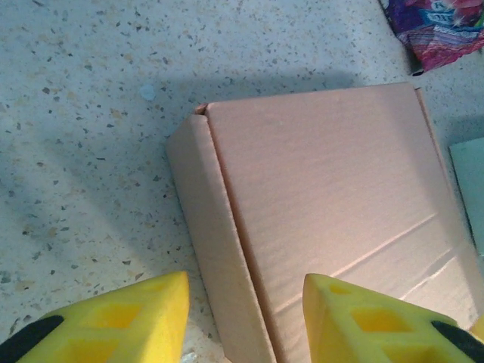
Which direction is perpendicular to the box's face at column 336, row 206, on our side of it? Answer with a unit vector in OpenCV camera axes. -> x=0.49, y=-0.18, z=-0.85
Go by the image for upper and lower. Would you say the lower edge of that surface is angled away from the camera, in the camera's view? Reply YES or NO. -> NO
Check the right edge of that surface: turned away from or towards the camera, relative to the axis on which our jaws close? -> away from the camera
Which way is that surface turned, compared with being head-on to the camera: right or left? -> right
